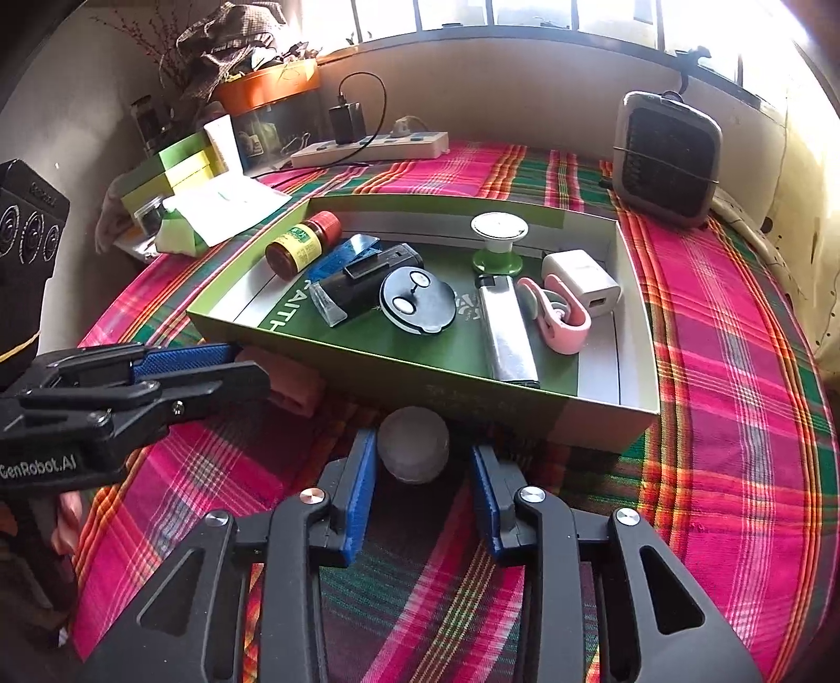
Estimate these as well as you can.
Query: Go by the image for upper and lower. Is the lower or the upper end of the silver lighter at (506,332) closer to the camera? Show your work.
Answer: Ends: upper (494,272); lower (516,392)
Axis, lower to upper (right, down, forward): [0.04, -0.75, 0.66]
Result: Lower
